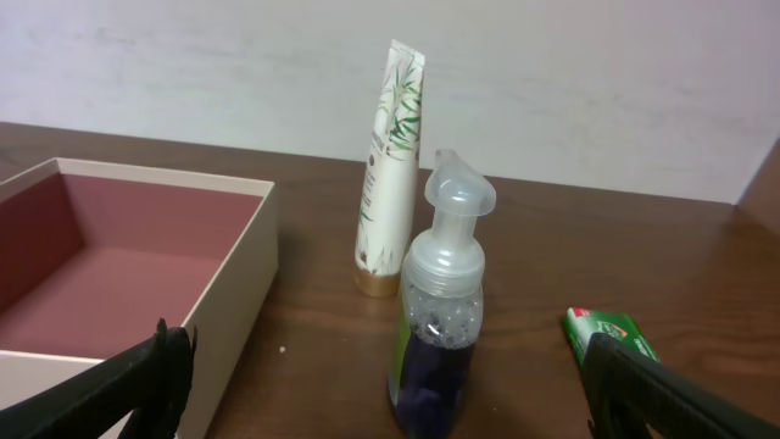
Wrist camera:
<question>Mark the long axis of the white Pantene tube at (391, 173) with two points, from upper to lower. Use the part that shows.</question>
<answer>(408, 42) and (375, 296)</answer>
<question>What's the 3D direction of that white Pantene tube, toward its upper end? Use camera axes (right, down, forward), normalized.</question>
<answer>(0.12, -0.88, -0.46)</answer>
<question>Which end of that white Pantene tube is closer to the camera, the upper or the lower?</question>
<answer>upper</answer>
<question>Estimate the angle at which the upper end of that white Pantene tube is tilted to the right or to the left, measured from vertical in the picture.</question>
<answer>right by 7 degrees</answer>
